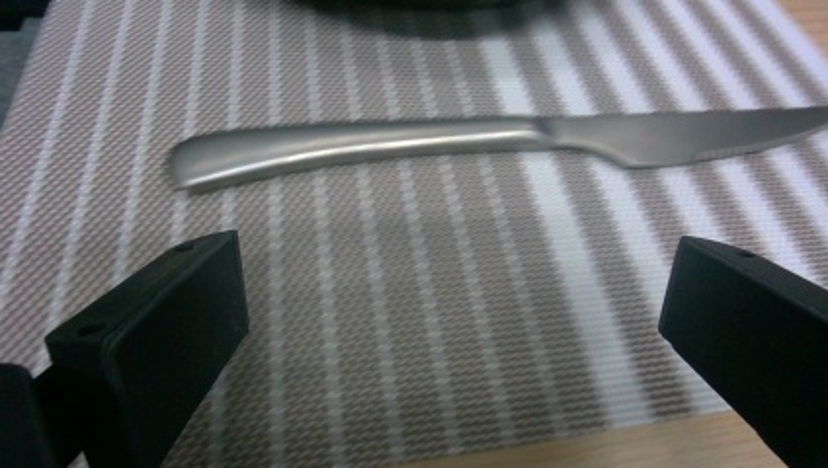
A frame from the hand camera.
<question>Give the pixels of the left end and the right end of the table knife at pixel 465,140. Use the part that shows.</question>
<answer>167,152 and 826,127</answer>
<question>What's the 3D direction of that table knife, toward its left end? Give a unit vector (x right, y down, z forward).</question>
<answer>x=-0.99, y=0.07, z=-0.13</answer>
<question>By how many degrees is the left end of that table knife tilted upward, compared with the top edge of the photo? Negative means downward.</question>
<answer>-2</answer>
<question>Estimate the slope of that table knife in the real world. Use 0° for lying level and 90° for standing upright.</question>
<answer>0 degrees.</answer>
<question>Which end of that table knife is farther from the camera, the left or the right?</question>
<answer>Right.</answer>
